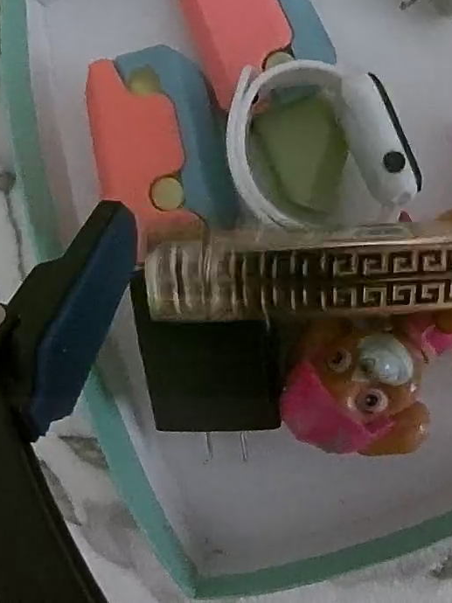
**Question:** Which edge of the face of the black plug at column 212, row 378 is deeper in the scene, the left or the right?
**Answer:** left

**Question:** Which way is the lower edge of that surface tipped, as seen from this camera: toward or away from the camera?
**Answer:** away

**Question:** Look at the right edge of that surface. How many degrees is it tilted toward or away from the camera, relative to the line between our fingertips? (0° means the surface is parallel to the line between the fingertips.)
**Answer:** 2 degrees toward

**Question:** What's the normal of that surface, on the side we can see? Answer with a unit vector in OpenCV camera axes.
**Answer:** (-0.17, 0.19, -0.97)

